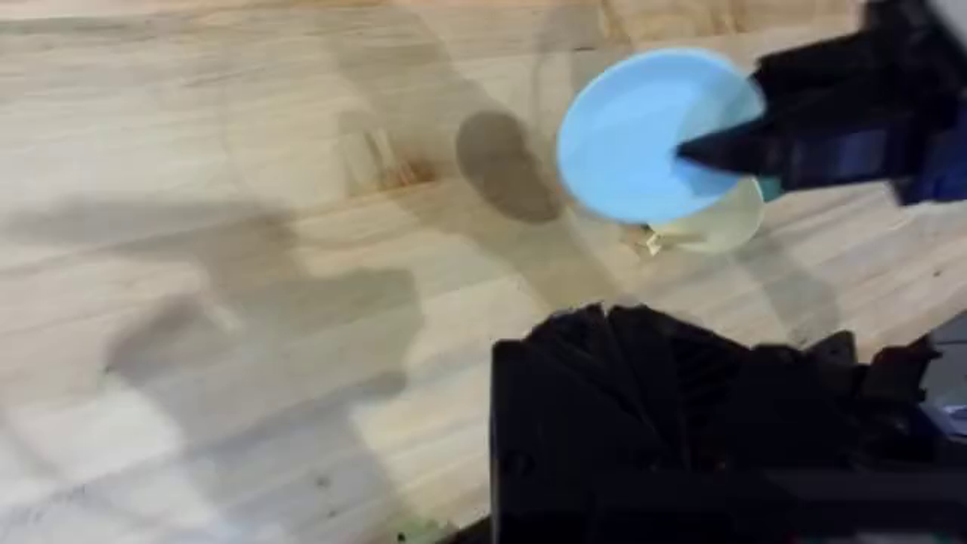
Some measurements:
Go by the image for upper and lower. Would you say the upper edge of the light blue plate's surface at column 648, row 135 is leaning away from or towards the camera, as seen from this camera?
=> towards
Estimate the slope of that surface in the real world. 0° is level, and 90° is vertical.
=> 54 degrees
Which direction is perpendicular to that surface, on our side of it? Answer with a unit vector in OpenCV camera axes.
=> x=-0.14, y=0.68, z=-0.72
